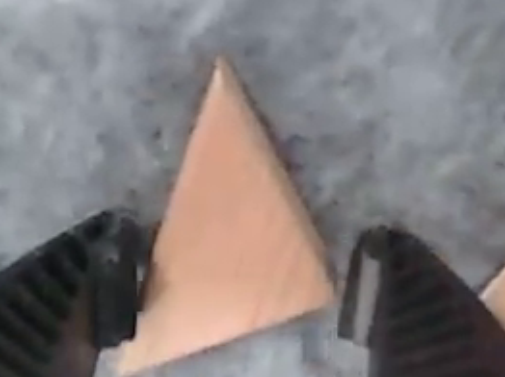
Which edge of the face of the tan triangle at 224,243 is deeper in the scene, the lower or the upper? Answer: The lower edge.
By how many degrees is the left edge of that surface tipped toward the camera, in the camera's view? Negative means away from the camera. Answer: -5
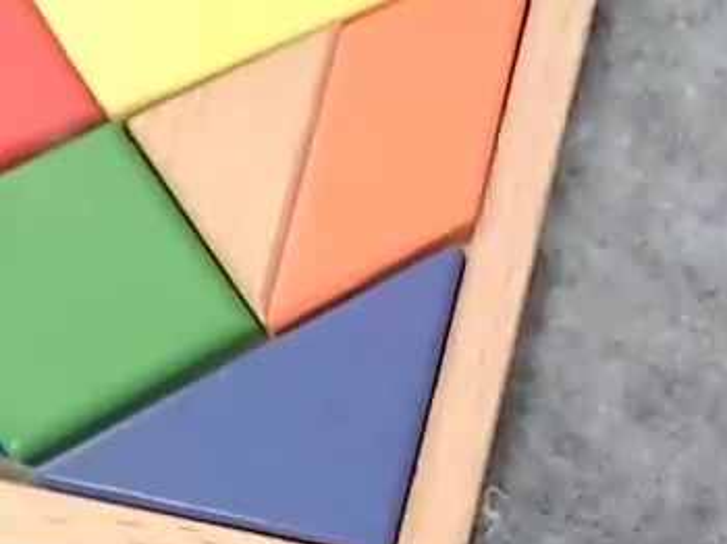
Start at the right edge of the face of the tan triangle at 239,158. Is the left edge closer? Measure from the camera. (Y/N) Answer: N
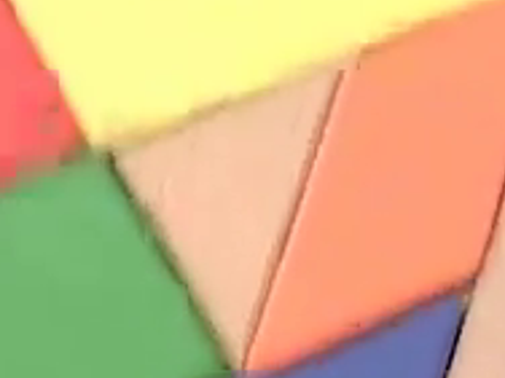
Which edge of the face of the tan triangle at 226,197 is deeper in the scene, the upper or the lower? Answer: The upper edge.
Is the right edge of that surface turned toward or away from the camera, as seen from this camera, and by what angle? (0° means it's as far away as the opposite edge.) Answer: 4 deg toward the camera.
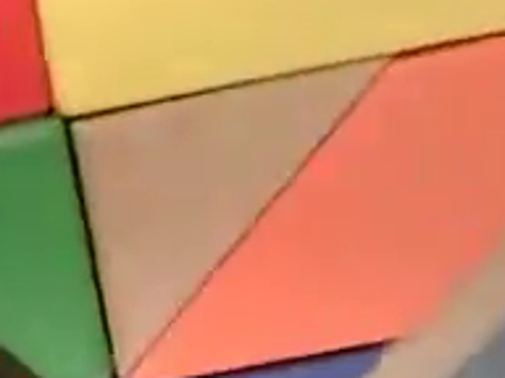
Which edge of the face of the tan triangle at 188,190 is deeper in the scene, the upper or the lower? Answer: The lower edge.
